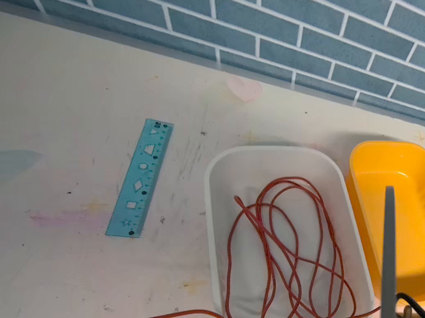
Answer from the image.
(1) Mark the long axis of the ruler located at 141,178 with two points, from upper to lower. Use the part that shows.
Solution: 159,119 and 122,238
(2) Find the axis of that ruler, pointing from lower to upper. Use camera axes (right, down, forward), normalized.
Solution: (0.19, -0.81, 0.56)
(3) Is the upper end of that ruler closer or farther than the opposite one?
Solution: Farther
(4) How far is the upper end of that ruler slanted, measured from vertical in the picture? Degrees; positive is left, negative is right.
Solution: -17
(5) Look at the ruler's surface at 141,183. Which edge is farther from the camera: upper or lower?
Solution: Upper
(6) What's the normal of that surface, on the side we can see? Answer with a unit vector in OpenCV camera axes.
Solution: (-0.06, -0.58, -0.81)
